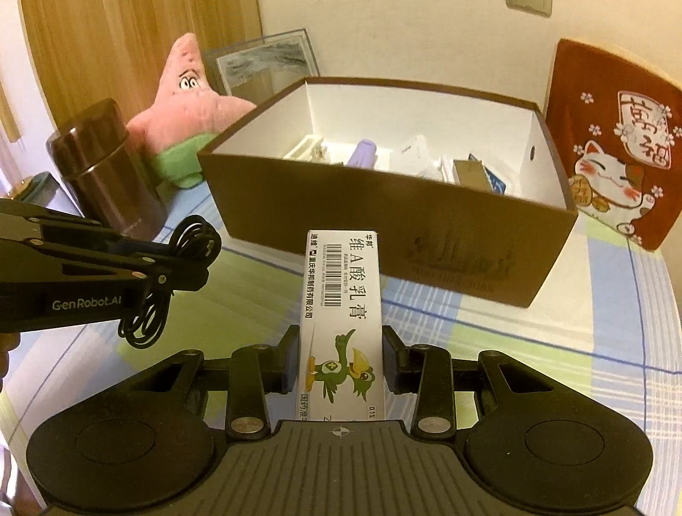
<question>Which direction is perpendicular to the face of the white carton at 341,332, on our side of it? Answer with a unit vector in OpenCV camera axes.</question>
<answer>x=0.00, y=-0.56, z=-0.83</answer>
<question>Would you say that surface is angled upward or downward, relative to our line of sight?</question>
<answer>up</answer>
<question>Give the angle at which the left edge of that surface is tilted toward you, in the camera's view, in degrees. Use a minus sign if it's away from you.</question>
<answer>0</answer>
